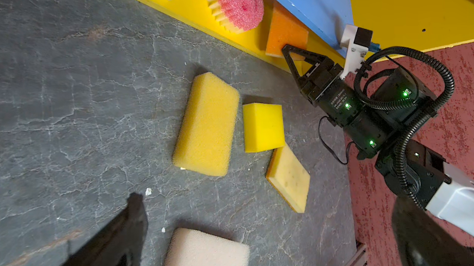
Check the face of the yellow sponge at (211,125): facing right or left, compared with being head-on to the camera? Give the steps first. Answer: Normal (right, down, forward): [0.73, -0.07, -0.68]
Result: right
